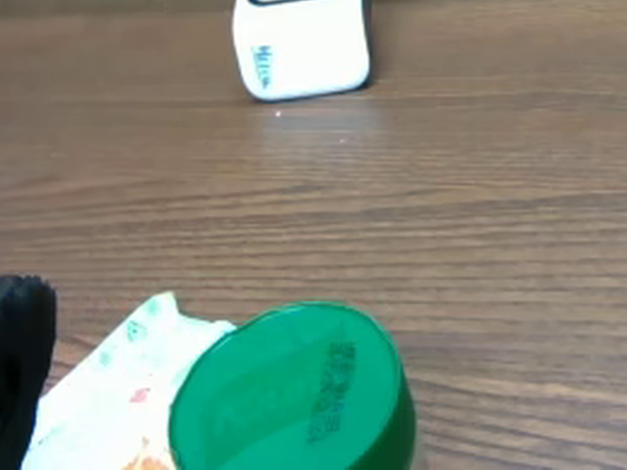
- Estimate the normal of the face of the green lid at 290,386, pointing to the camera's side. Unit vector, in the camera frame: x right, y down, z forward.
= (-0.21, -0.77, -0.60)
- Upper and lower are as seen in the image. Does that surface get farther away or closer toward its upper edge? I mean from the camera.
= Farther away.
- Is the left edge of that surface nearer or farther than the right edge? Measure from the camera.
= Farther.
